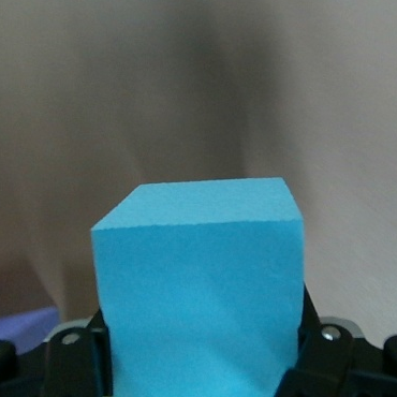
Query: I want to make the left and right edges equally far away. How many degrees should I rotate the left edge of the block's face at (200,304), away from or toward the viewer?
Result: Turn it 5 degrees toward the viewer.
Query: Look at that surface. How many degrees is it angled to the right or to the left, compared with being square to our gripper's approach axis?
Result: 0 degrees.
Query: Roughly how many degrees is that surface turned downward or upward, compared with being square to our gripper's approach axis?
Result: 0 degrees.
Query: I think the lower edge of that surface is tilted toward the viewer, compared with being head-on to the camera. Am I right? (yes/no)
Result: No.
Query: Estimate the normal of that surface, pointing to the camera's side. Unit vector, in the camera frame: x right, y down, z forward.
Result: (-0.09, 0.26, -0.96)
